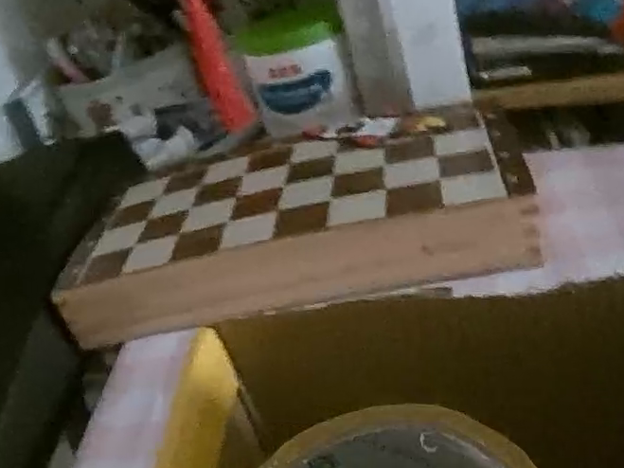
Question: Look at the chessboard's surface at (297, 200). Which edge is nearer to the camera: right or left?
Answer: The right edge.

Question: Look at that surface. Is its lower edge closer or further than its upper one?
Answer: Closer.

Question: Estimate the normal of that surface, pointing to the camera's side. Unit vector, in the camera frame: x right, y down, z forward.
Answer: [-0.27, -0.82, -0.51]

